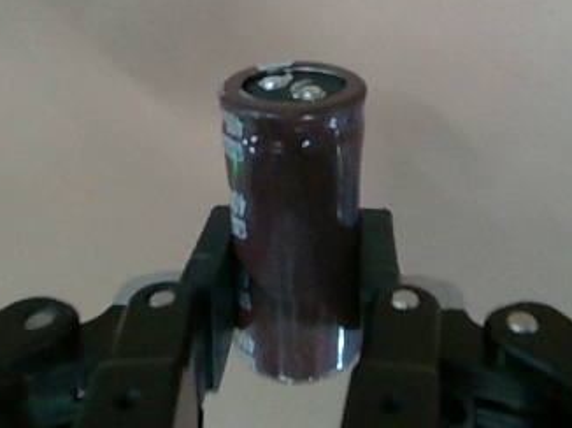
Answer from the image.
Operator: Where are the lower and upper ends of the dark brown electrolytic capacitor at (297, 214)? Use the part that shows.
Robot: (306, 381) and (289, 65)
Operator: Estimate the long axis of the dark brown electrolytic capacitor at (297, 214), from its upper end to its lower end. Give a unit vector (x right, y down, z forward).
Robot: x=0.06, y=0.87, z=0.48
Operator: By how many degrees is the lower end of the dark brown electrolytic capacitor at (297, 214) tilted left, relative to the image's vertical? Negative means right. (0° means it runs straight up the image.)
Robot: -3
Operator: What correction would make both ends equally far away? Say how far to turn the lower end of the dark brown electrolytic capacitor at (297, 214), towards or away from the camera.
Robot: Turn it 30 degrees towards the camera
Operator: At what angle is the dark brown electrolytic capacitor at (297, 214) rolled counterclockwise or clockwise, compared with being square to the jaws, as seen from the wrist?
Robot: 1 degree counterclockwise
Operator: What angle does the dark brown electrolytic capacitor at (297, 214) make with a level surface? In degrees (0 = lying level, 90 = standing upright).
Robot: 1 degree
